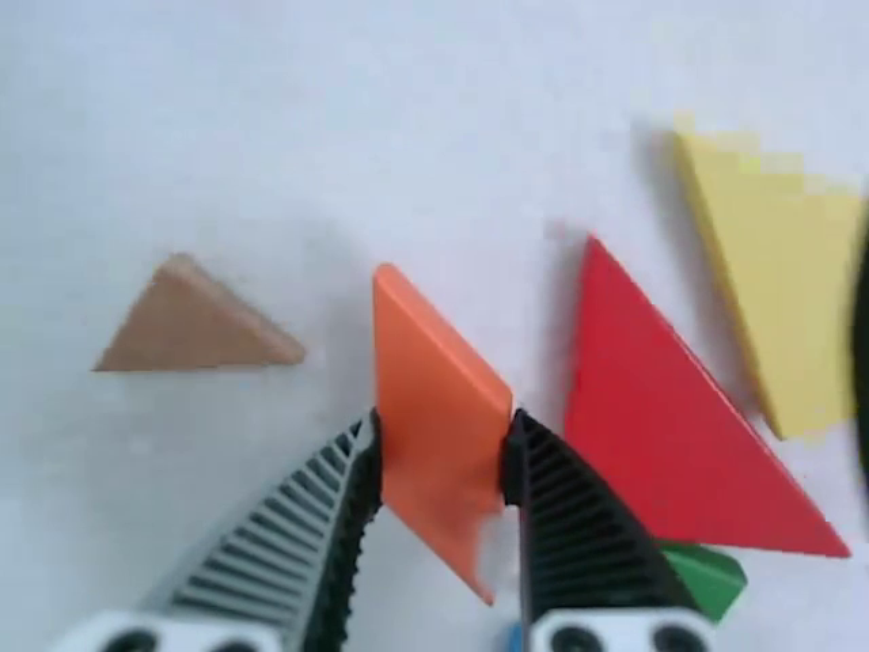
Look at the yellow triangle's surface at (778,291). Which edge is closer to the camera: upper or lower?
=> upper
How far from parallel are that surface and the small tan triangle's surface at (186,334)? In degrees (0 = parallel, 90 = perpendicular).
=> 6 deg
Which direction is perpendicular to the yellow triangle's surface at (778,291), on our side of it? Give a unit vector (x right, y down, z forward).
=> [-0.02, 0.37, -0.93]
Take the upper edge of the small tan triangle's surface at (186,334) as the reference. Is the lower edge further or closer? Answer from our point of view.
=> further
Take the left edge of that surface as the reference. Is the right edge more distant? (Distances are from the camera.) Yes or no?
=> no
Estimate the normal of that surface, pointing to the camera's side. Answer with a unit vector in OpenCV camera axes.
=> [-0.08, 0.46, -0.89]
